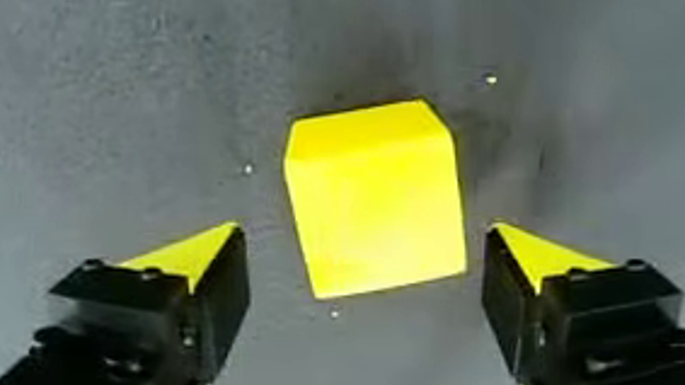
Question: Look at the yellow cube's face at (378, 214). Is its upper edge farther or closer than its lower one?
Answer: Closer

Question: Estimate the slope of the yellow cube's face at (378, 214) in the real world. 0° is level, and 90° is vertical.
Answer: 1°

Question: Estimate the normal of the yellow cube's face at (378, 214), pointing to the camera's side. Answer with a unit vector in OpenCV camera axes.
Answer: [0.02, 0.38, -0.92]

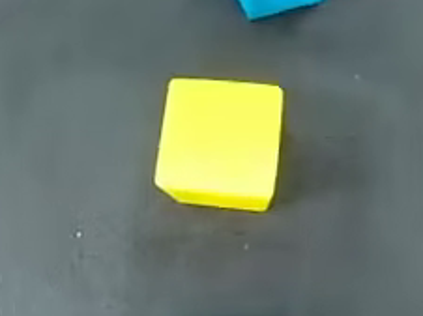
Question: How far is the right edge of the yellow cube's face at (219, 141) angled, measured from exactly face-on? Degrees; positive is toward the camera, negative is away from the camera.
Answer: 4

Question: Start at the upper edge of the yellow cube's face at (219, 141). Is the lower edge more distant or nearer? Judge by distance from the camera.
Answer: Nearer

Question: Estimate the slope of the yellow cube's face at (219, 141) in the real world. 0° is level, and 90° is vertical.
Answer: 1°

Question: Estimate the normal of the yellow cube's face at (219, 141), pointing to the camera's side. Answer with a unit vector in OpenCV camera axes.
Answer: [-0.10, -0.23, -0.97]

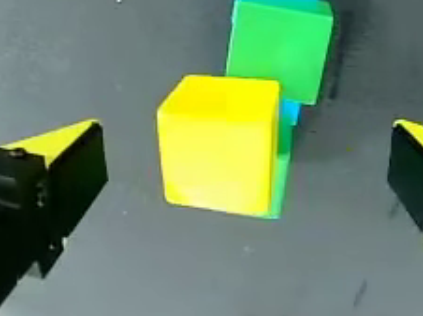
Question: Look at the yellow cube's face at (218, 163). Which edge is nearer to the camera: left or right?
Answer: The right edge

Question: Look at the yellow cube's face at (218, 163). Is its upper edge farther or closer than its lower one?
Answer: Closer

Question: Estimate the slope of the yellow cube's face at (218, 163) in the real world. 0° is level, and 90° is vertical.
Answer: 2°

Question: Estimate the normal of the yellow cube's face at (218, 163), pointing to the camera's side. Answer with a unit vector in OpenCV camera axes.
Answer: [-0.22, 0.52, -0.83]

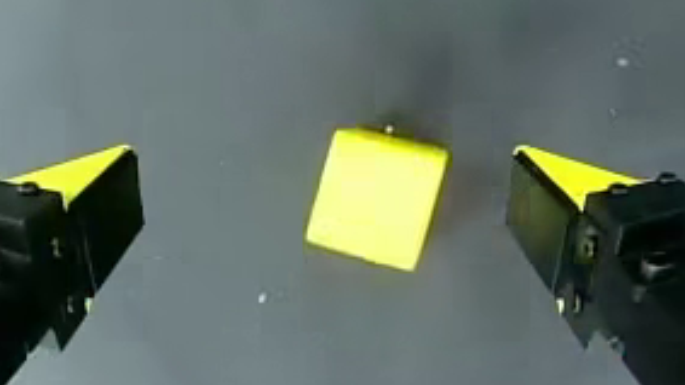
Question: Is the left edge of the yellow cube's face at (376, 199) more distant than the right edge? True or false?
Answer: True

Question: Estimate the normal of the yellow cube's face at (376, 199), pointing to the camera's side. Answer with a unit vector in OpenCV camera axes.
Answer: [-0.24, 0.12, -0.96]

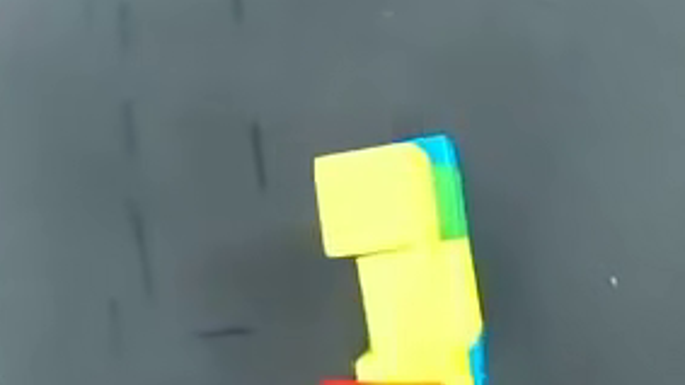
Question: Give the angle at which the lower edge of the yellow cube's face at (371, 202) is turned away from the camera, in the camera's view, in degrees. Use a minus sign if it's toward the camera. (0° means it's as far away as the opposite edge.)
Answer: -2

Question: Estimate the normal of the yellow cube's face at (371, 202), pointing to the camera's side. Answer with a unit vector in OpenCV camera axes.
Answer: [-0.31, -0.05, -0.95]

